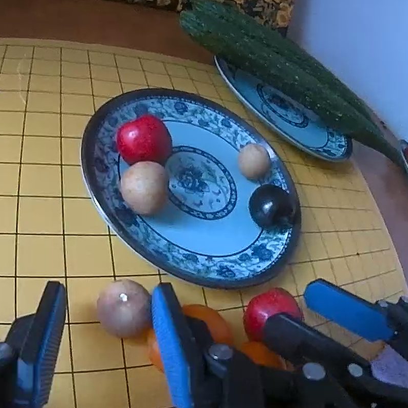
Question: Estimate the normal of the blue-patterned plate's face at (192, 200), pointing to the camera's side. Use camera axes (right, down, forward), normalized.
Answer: (0.47, -0.52, -0.71)

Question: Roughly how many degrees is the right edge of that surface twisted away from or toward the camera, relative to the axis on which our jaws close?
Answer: Away by 12°

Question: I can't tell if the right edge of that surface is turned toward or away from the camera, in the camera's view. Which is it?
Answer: Away

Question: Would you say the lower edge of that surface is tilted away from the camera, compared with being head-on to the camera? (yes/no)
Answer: No

